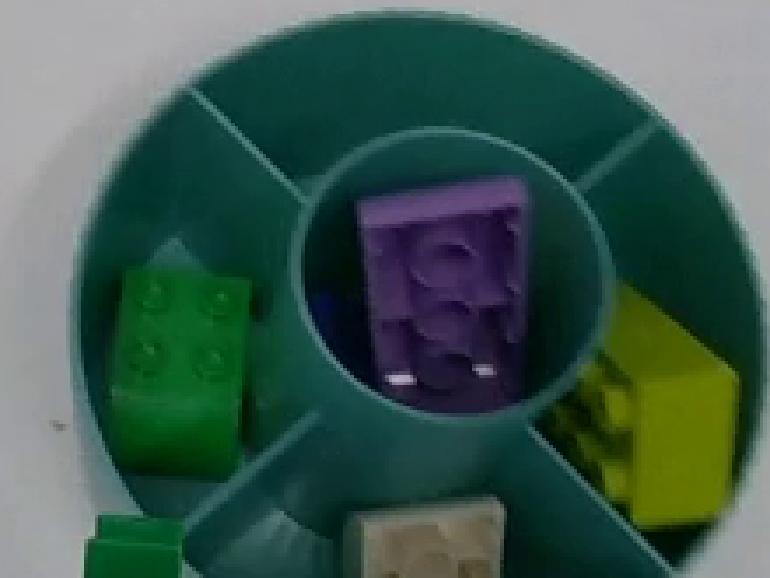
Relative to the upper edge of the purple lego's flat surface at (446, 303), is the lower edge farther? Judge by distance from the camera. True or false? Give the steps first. Normal (right, down, forward): x=0.15, y=0.50, z=-0.85
Result: True.
